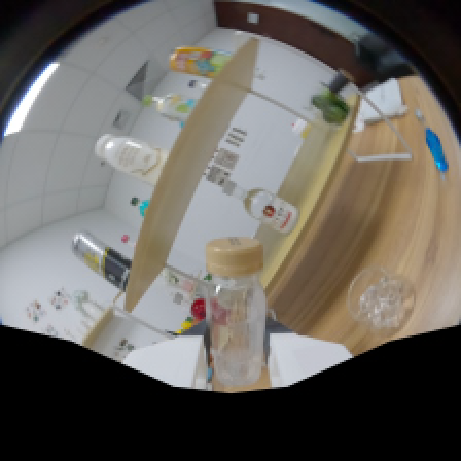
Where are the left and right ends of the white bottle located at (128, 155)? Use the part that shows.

(96, 143) and (161, 169)

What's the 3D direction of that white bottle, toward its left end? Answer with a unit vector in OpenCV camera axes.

(-0.89, -0.45, -0.02)

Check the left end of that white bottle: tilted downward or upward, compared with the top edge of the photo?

upward

